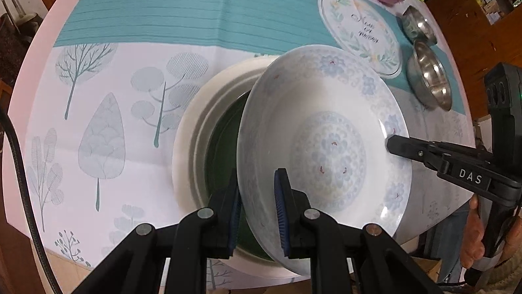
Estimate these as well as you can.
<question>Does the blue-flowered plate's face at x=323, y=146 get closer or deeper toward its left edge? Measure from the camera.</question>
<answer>closer</answer>
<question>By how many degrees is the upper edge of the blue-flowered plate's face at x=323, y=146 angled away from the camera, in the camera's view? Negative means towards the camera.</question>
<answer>7</answer>
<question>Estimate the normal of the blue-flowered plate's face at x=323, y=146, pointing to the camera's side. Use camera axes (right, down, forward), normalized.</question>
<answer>[0.36, -0.09, -0.93]</answer>
